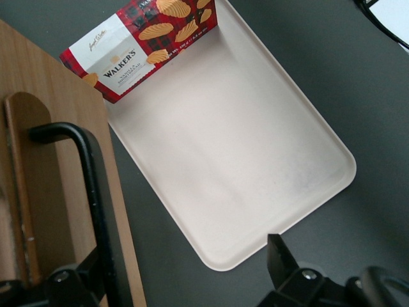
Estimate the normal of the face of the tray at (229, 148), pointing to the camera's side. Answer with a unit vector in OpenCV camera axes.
(-0.10, -0.07, -0.99)
